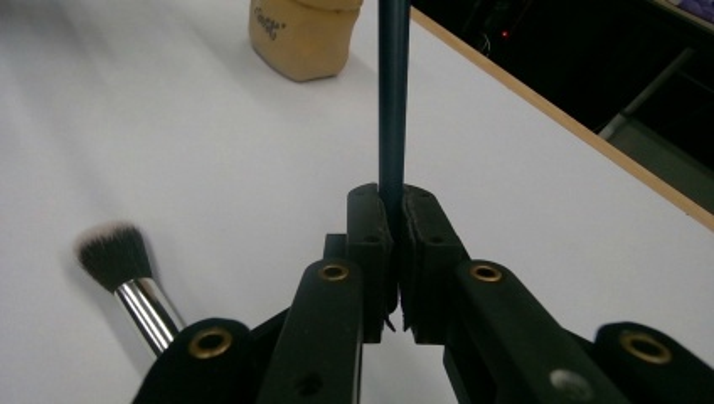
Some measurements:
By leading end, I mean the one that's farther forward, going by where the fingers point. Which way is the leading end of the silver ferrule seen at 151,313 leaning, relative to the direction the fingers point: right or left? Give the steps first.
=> Ends: upper 131,279; lower 171,346
Axis, lower to upper (right, down, forward): x=-0.65, y=-0.70, z=0.31
Fingers: x=-0.01, y=-0.31, z=0.95
Result: Left.
